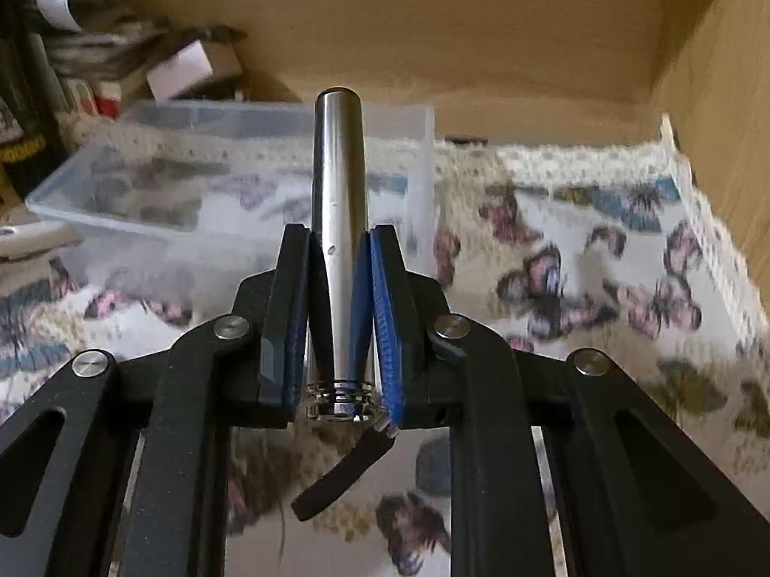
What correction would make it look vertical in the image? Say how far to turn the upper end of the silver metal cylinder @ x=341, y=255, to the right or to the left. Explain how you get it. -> Ends: upper x=340, y=88; lower x=341, y=420
Result: 0°
